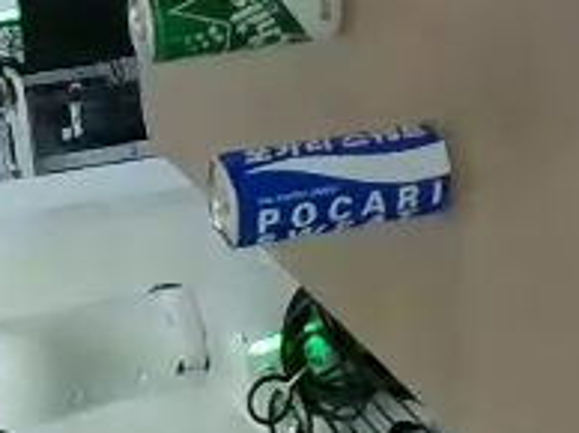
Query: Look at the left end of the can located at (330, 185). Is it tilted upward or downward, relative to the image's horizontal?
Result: Downward.
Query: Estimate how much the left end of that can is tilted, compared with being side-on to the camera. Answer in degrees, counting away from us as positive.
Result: -23
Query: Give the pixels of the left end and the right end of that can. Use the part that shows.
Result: (210, 210) and (450, 161)
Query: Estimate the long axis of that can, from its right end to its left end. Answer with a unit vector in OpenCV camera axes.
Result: x=-0.92, y=0.20, z=-0.35
